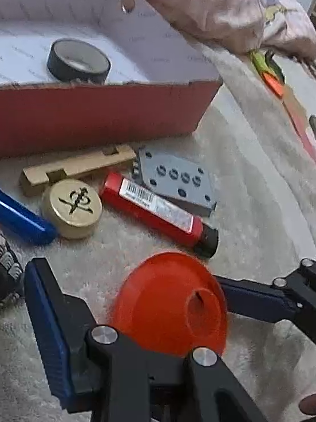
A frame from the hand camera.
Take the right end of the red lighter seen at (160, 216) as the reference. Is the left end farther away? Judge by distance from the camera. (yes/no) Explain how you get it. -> Ends: left (102, 184); right (217, 249)
Axis, right to left (right, down, forward): [-0.85, -0.46, -0.27]
Result: no
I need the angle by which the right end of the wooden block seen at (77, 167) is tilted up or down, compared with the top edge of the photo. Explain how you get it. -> Ends: right (135, 151); left (18, 182)
Result: up by 15°
